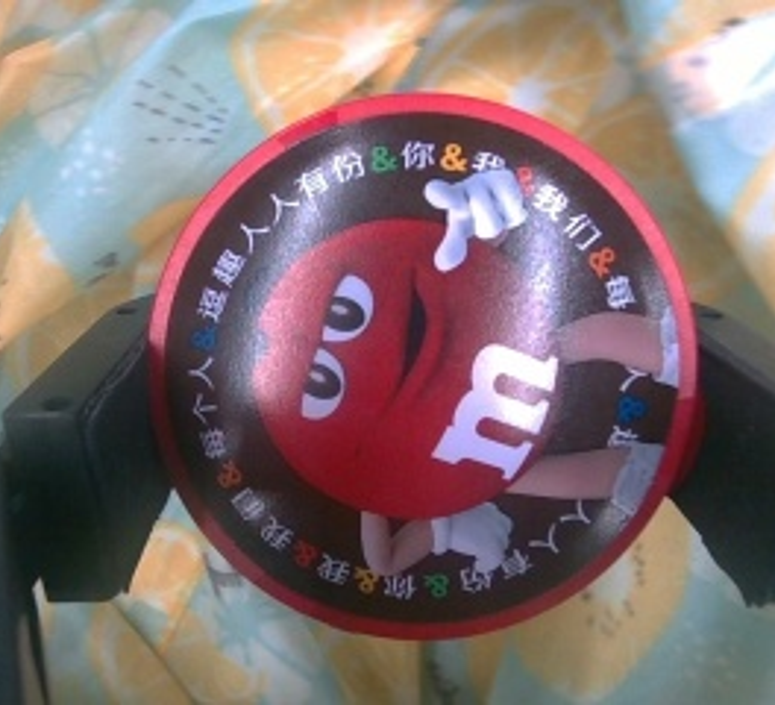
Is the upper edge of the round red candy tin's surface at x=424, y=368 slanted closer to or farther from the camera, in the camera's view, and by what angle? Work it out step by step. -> Normal (right, down, forward): (-0.05, 0.15, -0.99)
Result: 10° closer
